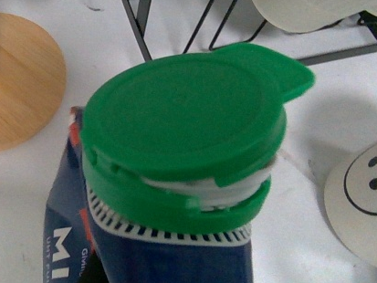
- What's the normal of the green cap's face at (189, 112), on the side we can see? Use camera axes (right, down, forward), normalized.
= x=-0.09, y=-0.68, z=-0.73
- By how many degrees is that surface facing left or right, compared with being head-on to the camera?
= 8° left
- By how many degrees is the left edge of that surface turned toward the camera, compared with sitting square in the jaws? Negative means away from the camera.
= -16
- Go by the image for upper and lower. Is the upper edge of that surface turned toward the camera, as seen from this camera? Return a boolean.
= false
